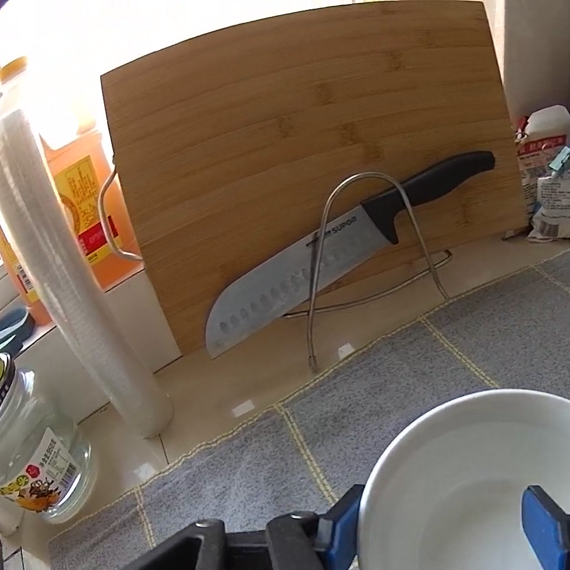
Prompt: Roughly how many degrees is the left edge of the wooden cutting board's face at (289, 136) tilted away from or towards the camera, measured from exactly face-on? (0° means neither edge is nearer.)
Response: 9 degrees towards

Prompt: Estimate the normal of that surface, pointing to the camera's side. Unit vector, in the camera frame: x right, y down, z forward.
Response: [0.16, 0.13, -0.98]

